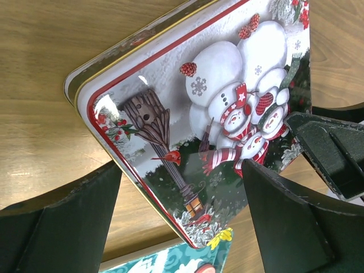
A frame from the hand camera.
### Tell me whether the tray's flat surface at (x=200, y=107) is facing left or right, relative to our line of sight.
right

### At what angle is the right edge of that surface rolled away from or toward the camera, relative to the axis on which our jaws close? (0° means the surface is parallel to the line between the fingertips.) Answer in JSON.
{"direction": "away", "degrees": 31}

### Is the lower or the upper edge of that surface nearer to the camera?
upper

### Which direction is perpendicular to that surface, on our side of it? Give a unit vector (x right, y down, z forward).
[0.50, 0.34, -0.79]

